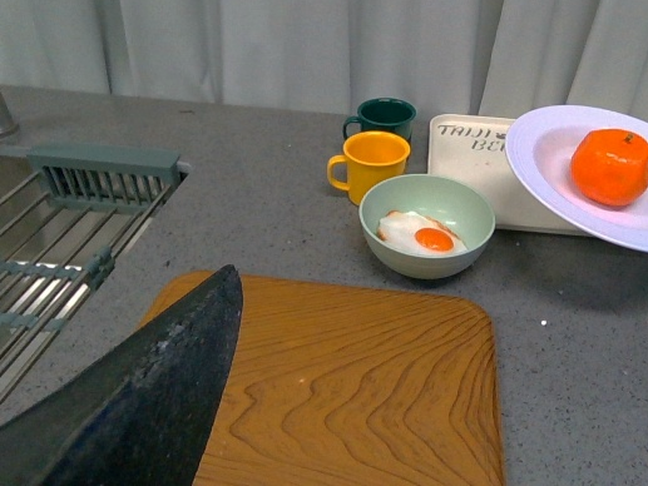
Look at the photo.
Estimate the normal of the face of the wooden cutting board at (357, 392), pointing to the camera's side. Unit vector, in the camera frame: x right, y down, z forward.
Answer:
x=-0.04, y=-0.76, z=-0.64
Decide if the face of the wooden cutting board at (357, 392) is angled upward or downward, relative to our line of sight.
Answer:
up
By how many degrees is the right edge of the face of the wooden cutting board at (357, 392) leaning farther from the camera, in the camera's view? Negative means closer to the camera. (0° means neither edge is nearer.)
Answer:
0
